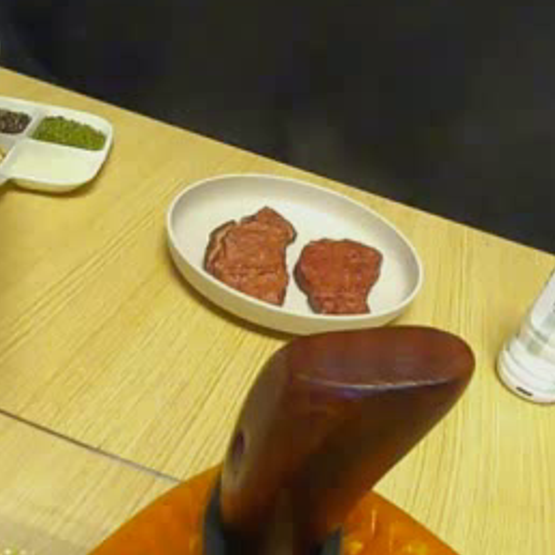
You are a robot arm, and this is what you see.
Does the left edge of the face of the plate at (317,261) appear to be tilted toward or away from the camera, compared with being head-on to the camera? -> toward
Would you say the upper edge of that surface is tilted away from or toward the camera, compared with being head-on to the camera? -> away
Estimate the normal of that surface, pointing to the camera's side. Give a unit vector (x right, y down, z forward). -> (0.24, -0.79, -0.57)
